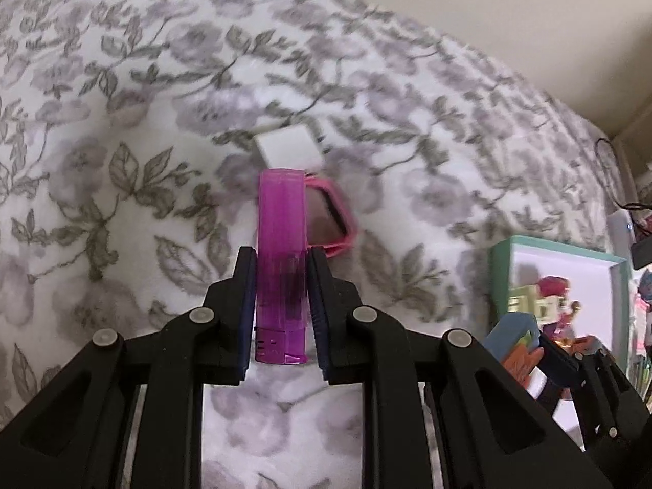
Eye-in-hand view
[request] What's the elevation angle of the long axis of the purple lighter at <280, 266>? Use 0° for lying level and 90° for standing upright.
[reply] 7°.
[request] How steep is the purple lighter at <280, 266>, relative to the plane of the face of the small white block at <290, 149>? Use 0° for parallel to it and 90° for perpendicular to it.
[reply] 8°.
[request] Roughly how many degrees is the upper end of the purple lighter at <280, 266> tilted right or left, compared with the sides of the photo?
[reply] 0°.
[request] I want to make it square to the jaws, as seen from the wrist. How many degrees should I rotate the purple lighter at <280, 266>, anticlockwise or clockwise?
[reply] 0°.
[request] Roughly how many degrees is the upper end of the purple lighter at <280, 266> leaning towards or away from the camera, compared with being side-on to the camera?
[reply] Away from the camera by 5°.
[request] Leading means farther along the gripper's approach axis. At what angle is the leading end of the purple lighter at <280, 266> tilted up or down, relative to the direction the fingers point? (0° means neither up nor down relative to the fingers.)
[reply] Up by 53°.
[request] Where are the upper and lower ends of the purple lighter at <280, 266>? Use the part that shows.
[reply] <280, 169> and <281, 363>
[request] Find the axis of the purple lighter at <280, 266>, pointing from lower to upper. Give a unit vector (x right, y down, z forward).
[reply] x=-0.04, y=-0.99, z=0.15
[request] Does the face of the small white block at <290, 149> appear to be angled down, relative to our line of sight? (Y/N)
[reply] N
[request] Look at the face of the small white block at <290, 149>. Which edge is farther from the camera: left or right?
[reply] The right edge.
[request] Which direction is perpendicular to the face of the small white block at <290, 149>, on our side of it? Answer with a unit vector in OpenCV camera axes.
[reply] x=0.28, y=-0.30, z=-0.91
